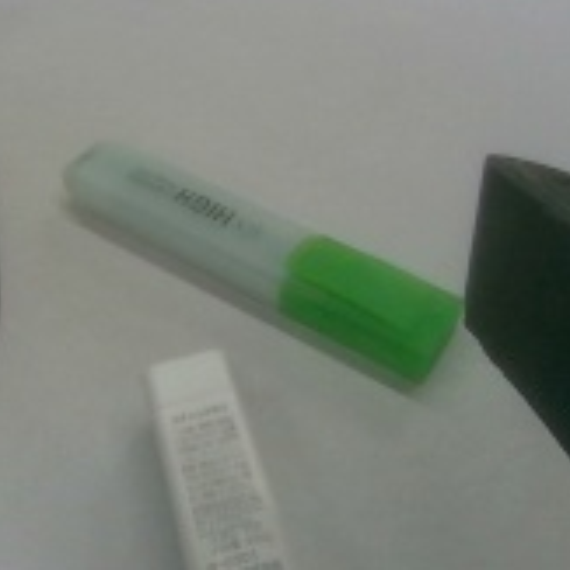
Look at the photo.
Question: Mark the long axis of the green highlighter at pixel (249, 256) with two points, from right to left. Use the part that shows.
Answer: (444, 352) and (70, 168)

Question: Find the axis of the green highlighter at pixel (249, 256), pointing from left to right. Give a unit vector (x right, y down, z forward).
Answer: [0.84, 0.41, -0.35]

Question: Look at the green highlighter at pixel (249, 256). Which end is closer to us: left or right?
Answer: Right.

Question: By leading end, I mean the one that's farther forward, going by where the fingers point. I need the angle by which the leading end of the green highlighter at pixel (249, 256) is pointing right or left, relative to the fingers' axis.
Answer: 51 degrees left.

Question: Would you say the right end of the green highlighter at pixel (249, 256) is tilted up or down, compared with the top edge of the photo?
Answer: Down.

